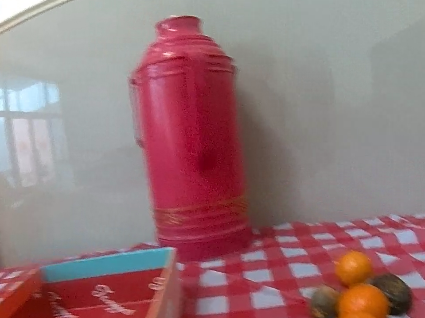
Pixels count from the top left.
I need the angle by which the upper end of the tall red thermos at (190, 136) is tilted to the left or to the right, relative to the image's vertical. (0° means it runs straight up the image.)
left by 8°

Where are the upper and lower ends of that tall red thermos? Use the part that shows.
(175, 16) and (209, 258)

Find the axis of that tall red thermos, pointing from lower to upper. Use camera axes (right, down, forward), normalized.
[-0.14, -0.99, -0.06]

